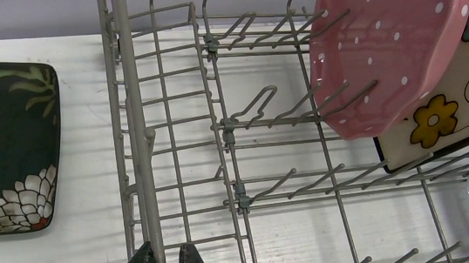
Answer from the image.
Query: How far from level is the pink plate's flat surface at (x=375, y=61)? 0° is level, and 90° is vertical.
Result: 86 degrees
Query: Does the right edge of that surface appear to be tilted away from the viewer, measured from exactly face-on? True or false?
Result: false
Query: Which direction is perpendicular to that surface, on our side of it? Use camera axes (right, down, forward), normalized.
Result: (-0.93, 0.01, -0.37)
